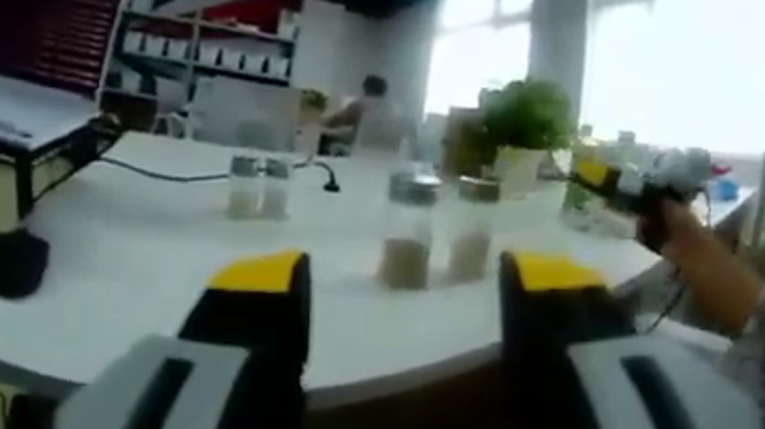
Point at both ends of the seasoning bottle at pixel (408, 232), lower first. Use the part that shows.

(400, 289) and (416, 174)

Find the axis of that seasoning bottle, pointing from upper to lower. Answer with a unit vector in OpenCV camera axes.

(-0.13, 0.95, 0.27)

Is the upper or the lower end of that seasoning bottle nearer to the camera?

the upper end

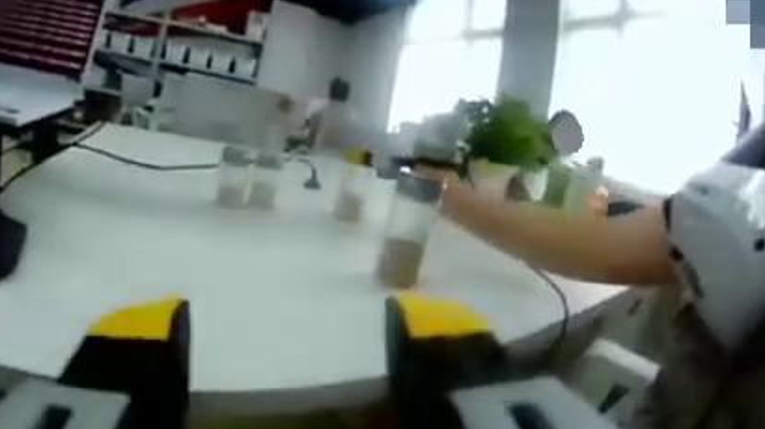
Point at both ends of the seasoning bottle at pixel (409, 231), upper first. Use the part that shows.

(422, 174) and (394, 288)

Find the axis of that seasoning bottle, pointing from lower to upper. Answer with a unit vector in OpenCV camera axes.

(0.21, -0.95, -0.22)

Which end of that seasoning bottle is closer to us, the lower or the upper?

the upper end

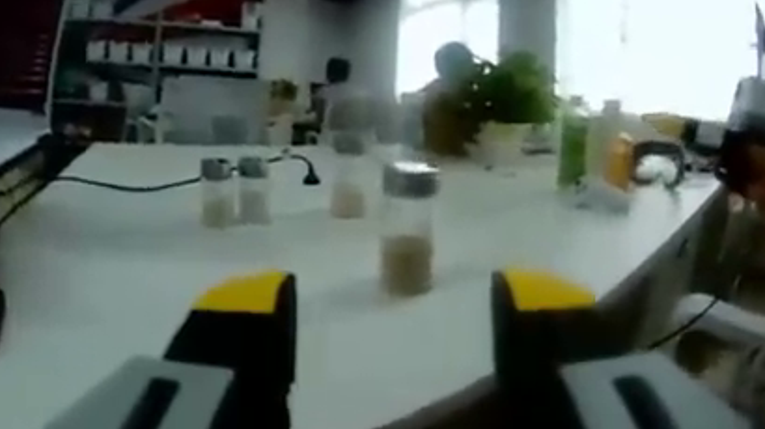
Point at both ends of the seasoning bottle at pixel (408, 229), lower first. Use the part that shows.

(404, 295) and (412, 162)

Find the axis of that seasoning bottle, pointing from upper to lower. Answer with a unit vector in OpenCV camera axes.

(-0.04, 0.95, 0.30)

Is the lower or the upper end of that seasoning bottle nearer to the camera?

the upper end

